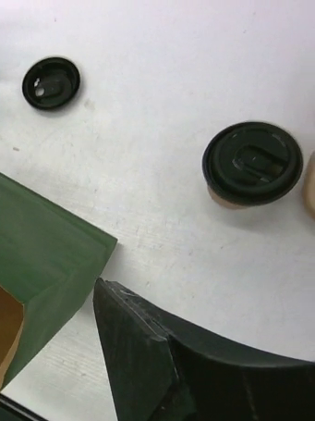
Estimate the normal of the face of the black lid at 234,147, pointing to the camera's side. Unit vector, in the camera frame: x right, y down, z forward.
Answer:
x=-0.02, y=-0.23, z=-0.97
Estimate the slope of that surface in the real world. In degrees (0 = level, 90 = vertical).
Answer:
1°.
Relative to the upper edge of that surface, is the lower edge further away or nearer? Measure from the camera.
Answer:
Nearer.
